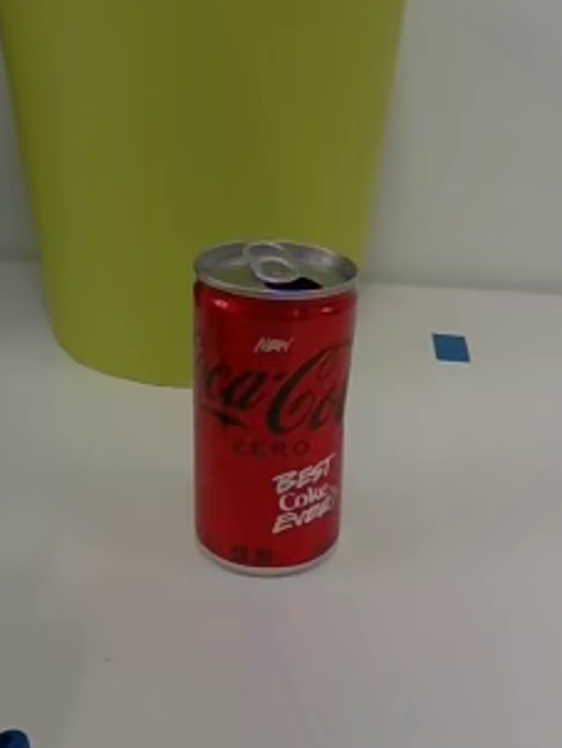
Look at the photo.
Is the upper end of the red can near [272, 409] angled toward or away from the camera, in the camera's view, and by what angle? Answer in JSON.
{"direction": "toward", "degrees": 27}

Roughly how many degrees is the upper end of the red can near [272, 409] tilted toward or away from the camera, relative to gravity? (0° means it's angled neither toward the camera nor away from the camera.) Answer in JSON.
{"direction": "none", "degrees": 0}

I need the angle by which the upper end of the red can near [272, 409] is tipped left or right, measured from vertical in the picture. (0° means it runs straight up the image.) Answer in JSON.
{"direction": "right", "degrees": 4}

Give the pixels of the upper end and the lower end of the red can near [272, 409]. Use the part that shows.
[283, 243] and [263, 573]

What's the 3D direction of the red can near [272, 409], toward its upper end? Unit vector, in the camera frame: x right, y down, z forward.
[0.06, -0.91, -0.41]

